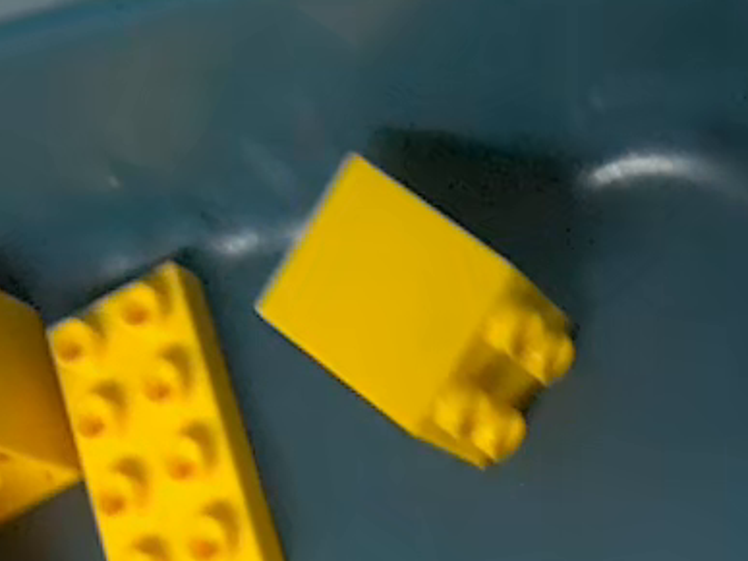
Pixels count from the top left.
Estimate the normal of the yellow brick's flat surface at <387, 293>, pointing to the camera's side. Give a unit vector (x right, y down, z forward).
(-0.44, -0.25, -0.86)

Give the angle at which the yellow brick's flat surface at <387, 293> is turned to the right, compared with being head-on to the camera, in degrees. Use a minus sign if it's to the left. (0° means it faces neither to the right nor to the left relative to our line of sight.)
-26

